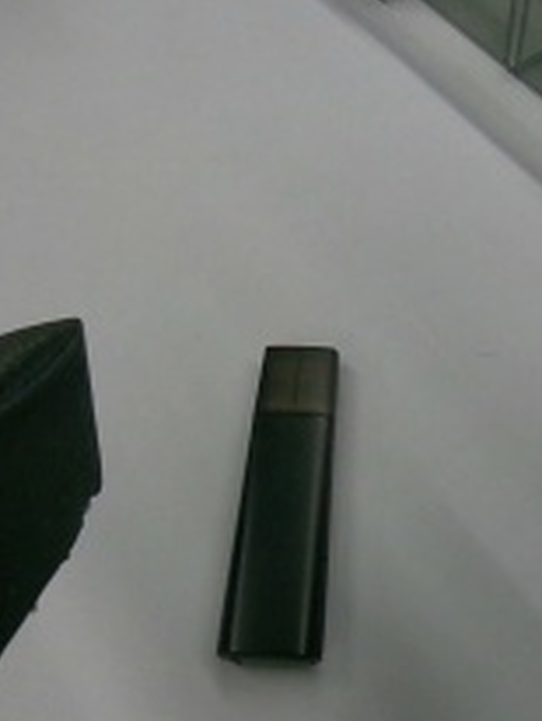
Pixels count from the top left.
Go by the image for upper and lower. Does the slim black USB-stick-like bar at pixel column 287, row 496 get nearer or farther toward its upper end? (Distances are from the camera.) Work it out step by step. Ends: upper column 303, row 345; lower column 269, row 662
Axis, lower to upper (right, down, forward): [0.11, -0.89, 0.45]
Result: farther
